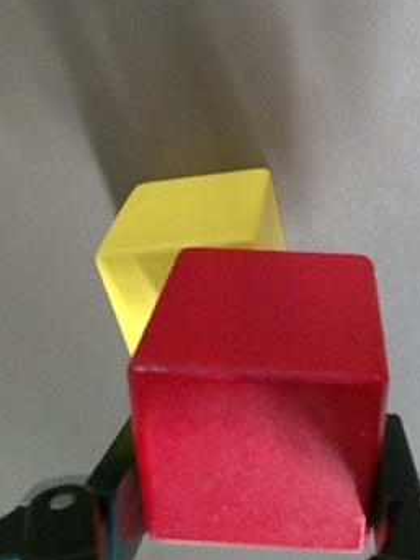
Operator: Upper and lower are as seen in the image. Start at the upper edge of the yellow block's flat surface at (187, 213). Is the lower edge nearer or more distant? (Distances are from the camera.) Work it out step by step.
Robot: Normal (right, down, forward): (-0.19, -0.83, -0.52)
Result: nearer
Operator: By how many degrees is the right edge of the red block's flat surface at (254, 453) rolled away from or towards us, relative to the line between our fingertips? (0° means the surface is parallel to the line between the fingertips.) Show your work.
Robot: Normal (right, down, forward): (-0.17, 0.45, -0.88)
Line between the fingertips: (0.99, -0.01, -0.15)
Result: 2 degrees towards
